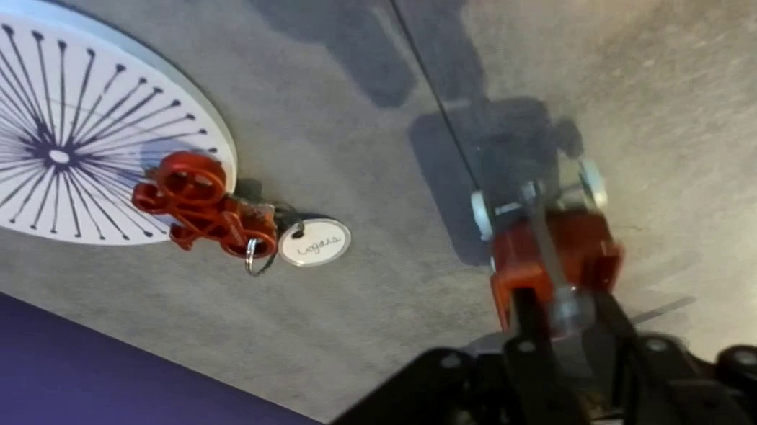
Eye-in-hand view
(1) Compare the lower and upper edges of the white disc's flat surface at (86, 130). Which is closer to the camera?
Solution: The upper edge.
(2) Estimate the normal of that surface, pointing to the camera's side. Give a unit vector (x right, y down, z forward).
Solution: x=0.04, y=0.79, z=-0.62
